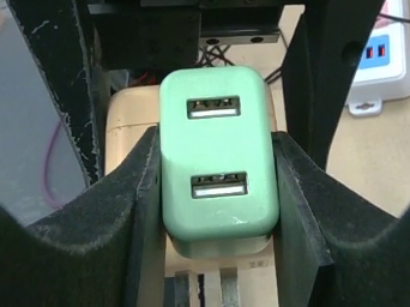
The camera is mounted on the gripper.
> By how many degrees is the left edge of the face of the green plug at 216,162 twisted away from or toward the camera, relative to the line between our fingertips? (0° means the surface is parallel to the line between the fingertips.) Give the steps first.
Normal (right, down, forward): (-0.07, -0.28, -0.96)
Line between the fingertips: (1.00, 0.00, -0.04)
Result: away from the camera by 2 degrees
